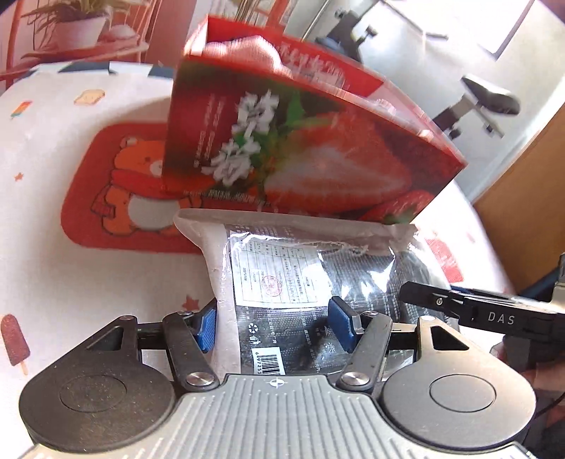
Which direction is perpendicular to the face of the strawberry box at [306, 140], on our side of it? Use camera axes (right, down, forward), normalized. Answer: [0.16, 0.79, -0.59]
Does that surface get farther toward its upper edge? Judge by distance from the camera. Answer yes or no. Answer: No
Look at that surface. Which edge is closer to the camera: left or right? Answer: The left edge
